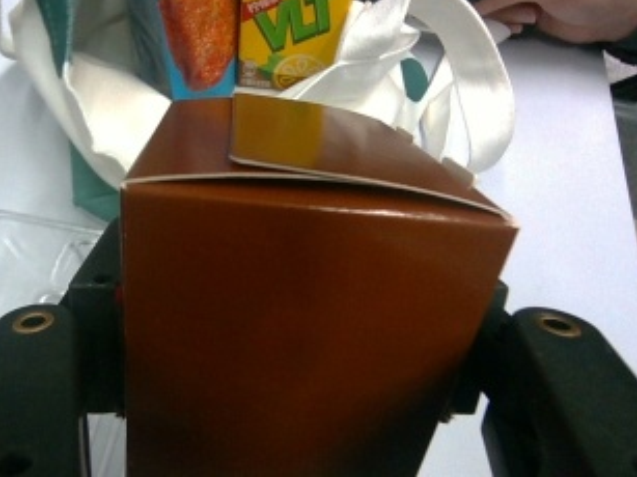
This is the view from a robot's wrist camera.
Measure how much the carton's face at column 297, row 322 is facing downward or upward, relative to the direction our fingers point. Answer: 6° downward
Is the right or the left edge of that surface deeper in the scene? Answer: the right edge
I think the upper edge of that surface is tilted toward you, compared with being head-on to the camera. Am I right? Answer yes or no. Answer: yes
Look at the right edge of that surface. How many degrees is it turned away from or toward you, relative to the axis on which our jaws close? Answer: 1° toward me
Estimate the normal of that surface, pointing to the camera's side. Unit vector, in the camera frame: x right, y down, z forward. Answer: [0.17, 0.42, -0.89]
